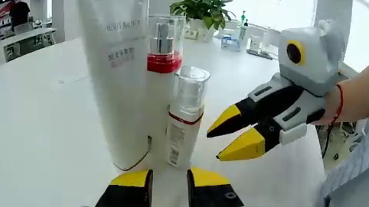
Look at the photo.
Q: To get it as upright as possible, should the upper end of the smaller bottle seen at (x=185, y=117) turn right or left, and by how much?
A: 0°
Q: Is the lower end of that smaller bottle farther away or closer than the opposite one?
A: farther away
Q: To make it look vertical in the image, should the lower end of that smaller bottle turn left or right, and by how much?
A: turn it 10° right
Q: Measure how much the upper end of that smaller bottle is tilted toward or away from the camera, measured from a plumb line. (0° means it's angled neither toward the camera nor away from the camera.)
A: 4° away from the camera
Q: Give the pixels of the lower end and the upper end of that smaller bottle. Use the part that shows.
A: (x=175, y=167) and (x=193, y=66)
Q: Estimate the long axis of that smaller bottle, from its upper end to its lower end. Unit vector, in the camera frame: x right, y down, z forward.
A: x=-0.14, y=0.87, z=0.48
